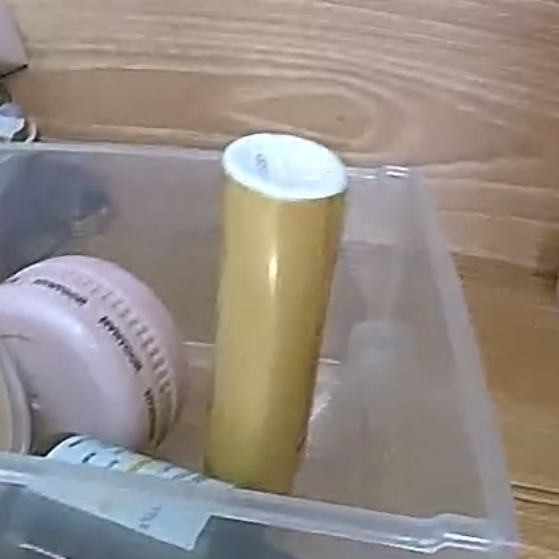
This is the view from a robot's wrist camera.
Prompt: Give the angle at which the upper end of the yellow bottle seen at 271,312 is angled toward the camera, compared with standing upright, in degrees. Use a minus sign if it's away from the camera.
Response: -5

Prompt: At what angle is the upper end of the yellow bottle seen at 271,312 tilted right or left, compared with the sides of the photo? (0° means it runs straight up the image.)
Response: 6 degrees right

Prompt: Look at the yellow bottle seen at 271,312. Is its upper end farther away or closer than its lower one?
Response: closer

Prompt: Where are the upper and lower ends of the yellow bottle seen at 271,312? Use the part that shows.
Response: 285,134 and 249,490

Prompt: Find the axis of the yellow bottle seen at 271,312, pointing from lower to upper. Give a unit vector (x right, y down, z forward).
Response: x=0.10, y=-0.91, z=-0.40

